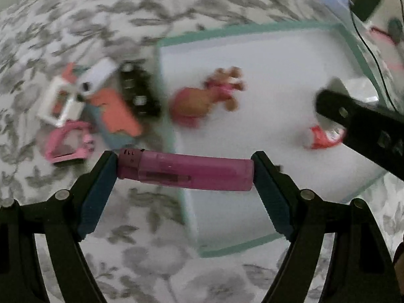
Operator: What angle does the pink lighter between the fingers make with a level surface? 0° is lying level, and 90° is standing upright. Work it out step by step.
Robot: Ends: left (117, 162); right (253, 177)
Axis, right to left (right, down, forward): (-1.00, -0.10, -0.02)
Up: (0.03, -0.17, -0.98)
Result: 0 deg
